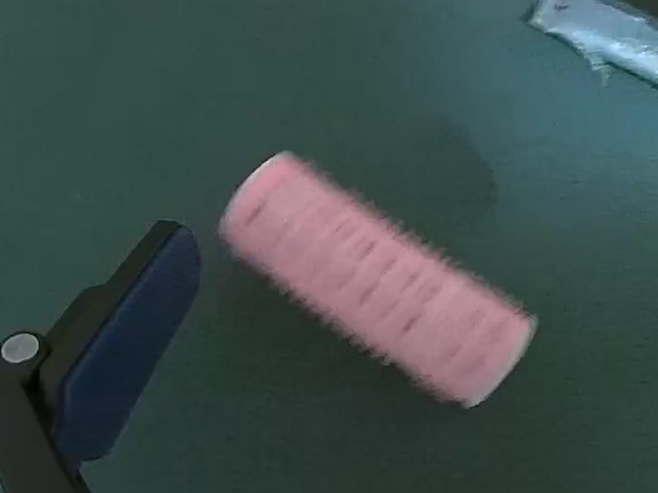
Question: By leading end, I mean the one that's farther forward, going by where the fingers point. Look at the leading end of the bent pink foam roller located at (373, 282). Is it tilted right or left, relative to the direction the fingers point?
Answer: Left.

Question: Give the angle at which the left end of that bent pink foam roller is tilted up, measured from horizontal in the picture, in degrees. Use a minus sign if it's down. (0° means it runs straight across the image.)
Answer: 36

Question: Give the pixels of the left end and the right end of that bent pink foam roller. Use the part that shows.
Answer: (244, 182) and (508, 373)

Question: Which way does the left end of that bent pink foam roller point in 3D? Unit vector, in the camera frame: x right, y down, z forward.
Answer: x=-0.79, y=-0.61, z=0.12

